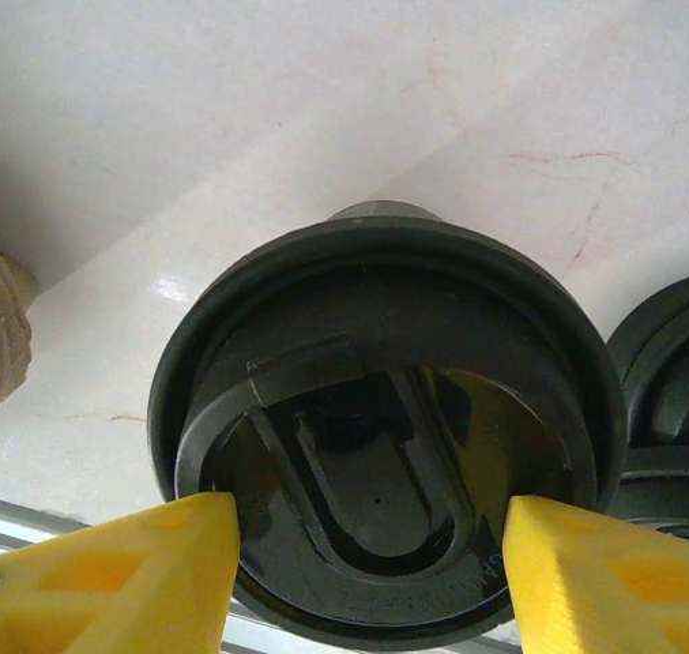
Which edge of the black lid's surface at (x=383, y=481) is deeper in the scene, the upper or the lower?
The lower edge.
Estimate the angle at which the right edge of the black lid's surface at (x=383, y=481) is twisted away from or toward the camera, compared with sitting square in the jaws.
0 degrees.
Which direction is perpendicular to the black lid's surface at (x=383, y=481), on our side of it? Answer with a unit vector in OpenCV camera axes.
(-0.05, 0.42, -0.91)
